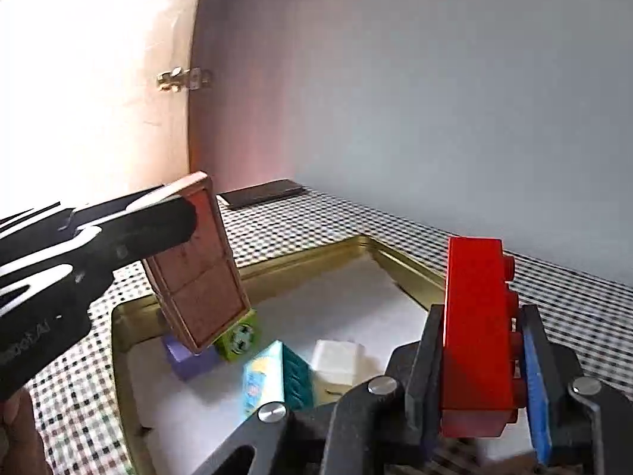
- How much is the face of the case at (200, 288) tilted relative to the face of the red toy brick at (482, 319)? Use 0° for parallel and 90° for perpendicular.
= 86°.
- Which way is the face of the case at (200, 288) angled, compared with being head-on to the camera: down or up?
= Down.
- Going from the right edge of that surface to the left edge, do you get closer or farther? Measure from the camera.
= Closer.
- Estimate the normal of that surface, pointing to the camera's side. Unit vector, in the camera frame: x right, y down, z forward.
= [0.67, 0.30, -0.68]
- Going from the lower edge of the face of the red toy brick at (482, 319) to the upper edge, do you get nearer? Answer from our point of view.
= Nope.
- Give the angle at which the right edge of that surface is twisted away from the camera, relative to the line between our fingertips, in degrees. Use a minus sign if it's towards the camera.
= 2
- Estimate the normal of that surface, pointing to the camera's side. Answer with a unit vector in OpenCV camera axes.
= [-0.27, -0.68, -0.68]
